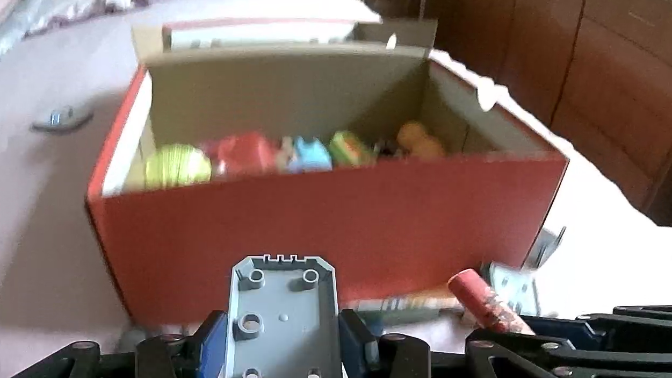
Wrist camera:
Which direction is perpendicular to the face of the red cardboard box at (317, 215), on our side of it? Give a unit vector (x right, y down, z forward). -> [0.28, 0.54, -0.79]
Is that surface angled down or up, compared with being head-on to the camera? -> down
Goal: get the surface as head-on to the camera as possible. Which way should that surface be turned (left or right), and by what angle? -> turn it 18° left
